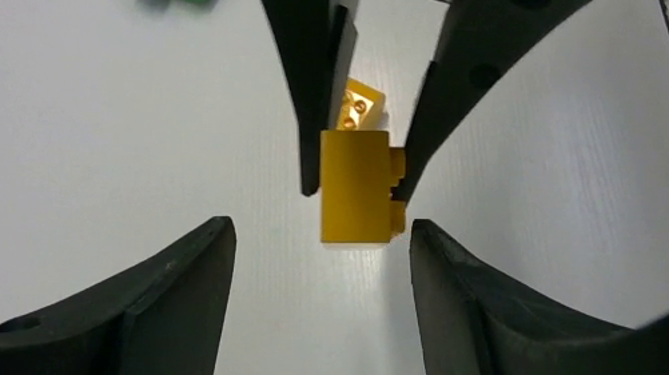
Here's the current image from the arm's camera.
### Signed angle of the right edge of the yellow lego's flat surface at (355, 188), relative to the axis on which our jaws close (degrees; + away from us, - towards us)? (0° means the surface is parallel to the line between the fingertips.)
-1

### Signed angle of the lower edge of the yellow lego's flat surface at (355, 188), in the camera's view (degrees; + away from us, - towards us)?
-8

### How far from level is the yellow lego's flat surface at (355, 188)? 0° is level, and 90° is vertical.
10 degrees

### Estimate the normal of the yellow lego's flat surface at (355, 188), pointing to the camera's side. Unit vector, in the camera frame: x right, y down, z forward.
(-0.04, -0.14, -0.99)

